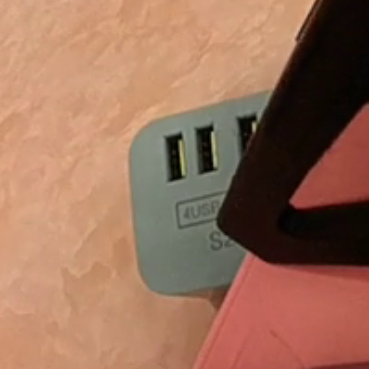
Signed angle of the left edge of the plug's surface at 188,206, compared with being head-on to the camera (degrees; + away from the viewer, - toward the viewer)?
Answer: 26
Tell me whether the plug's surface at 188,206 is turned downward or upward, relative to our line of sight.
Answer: Up.
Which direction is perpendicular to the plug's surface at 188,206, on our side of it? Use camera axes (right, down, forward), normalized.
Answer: [-0.44, -0.20, -0.88]
